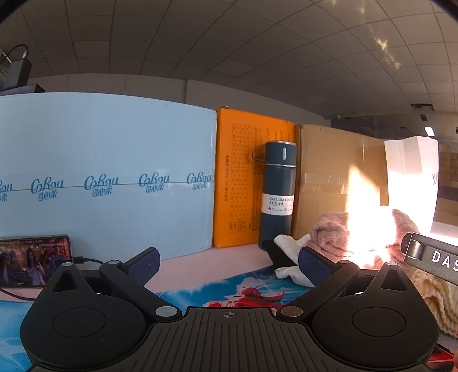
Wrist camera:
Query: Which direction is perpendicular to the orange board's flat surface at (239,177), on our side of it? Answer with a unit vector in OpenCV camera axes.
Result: [0.43, 0.08, -0.90]
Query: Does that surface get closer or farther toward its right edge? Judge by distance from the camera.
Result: farther
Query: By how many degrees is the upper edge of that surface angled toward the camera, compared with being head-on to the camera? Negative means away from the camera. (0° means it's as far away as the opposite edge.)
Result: 3
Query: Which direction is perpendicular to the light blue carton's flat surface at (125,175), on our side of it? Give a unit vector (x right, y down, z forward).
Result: [0.65, 0.07, -0.75]
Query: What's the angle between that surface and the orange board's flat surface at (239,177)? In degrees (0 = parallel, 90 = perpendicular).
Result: 15°
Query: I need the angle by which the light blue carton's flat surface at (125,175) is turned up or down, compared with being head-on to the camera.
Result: down by 1°
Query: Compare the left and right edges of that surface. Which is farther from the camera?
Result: right
